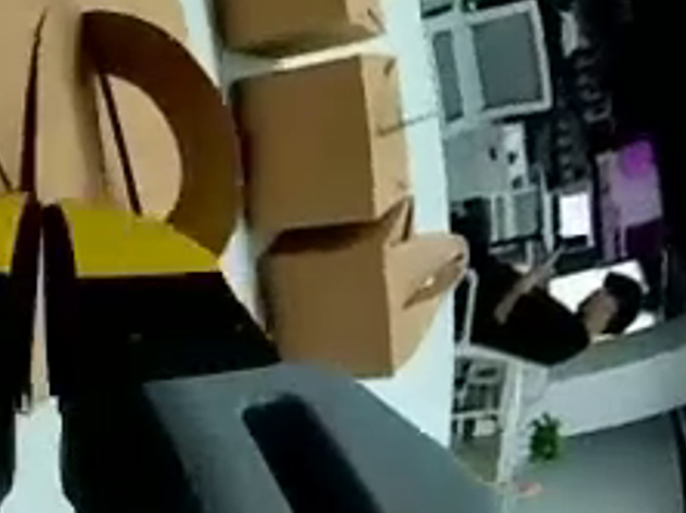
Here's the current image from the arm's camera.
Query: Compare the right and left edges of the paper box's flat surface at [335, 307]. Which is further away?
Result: left
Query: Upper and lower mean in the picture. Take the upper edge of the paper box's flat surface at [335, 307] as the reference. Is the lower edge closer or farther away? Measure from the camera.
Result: farther away
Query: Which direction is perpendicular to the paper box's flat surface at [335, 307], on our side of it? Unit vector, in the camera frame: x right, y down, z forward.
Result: [-0.28, 0.38, -0.88]
